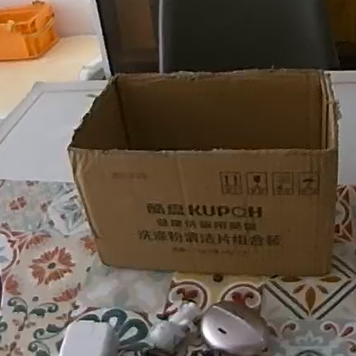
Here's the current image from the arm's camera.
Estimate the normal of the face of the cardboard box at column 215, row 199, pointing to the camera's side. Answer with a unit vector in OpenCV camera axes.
(-0.20, 0.63, -0.75)
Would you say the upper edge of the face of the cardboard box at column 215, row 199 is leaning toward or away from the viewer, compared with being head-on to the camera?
Toward the viewer
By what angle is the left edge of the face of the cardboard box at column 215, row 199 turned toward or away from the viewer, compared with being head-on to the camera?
Away from the viewer by 11 degrees
